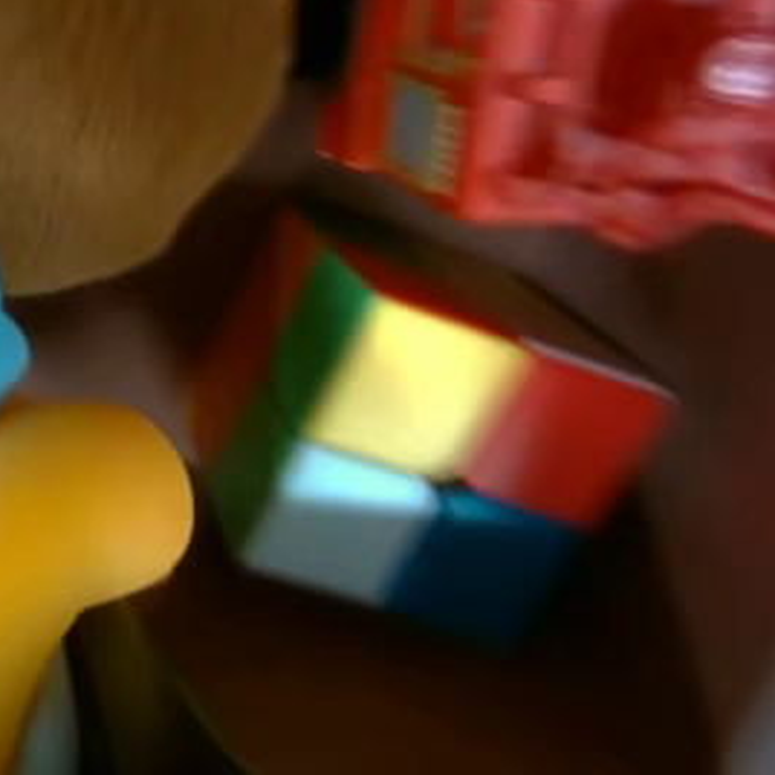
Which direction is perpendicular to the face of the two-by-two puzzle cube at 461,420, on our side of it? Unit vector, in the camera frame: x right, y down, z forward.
x=0.33, y=0.44, z=-0.84
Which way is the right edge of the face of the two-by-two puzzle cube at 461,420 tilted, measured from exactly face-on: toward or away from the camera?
Away from the camera
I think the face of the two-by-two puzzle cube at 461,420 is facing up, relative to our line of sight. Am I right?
Nope
